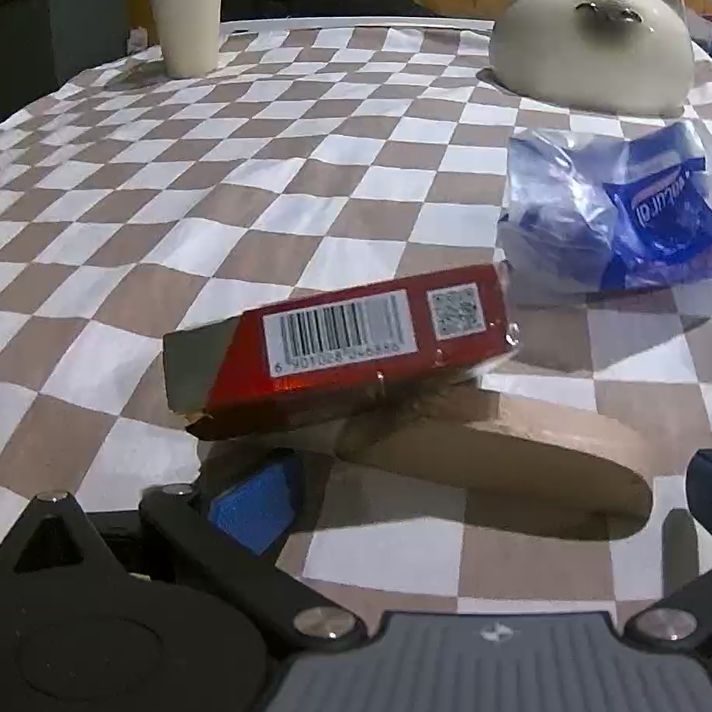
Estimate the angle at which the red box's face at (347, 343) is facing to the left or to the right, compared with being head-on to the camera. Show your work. Normal (right, down, forward): x=-0.07, y=-0.24, z=-0.97
Result: 5° left
